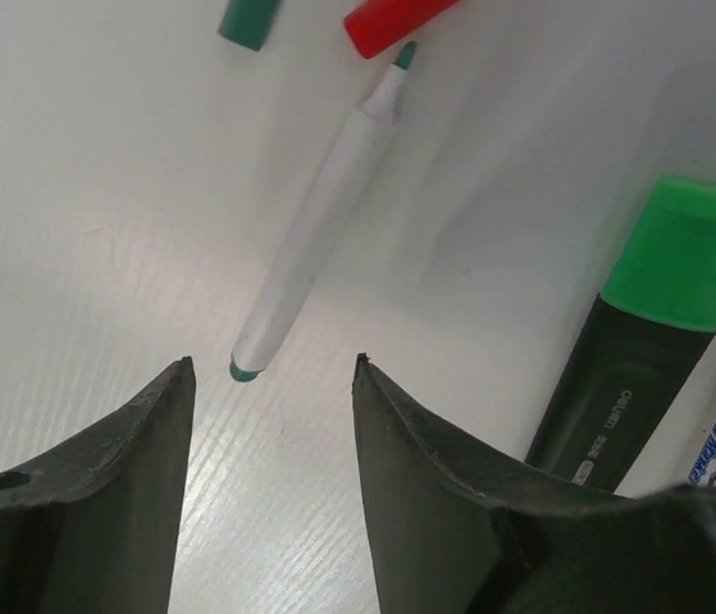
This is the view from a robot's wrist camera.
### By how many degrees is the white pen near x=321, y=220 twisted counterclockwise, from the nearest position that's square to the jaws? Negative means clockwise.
-25

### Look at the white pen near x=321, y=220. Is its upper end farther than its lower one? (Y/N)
N

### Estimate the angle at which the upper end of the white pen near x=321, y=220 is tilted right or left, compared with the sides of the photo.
27 deg right

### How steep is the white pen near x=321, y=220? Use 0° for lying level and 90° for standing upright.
0 deg

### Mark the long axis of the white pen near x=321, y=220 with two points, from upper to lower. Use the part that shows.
x=413, y=41 and x=238, y=381

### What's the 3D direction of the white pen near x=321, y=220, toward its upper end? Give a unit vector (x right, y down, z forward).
x=0.47, y=-0.79, z=-0.40

